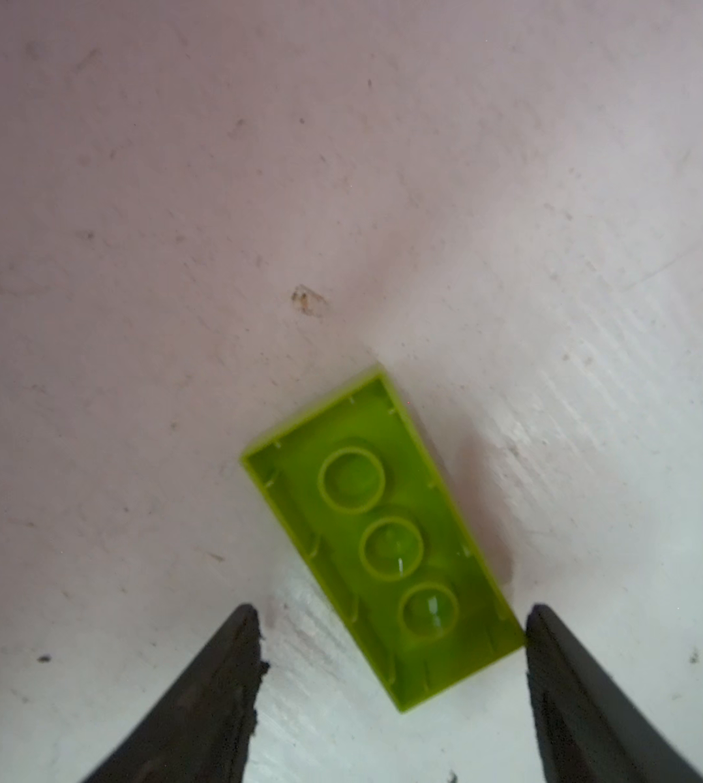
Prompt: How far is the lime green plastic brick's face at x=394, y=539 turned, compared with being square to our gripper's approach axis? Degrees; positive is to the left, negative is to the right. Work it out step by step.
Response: Normal (right, down, forward): (-0.05, 0.18, -0.98)
Fingers: (0.07, -0.46, 0.88)
Result: -2

